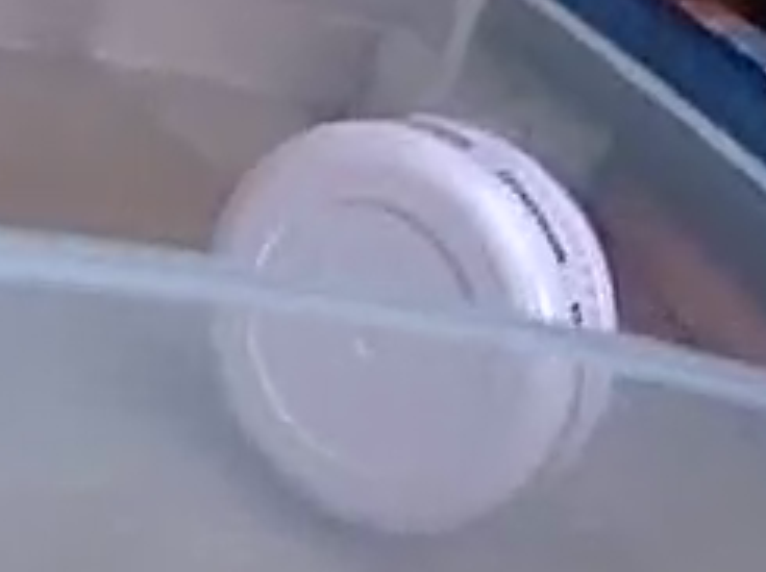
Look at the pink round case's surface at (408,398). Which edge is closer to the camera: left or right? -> the left edge
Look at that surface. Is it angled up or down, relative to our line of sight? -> down
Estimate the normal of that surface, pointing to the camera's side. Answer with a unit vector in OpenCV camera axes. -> x=0.42, y=0.59, z=-0.69
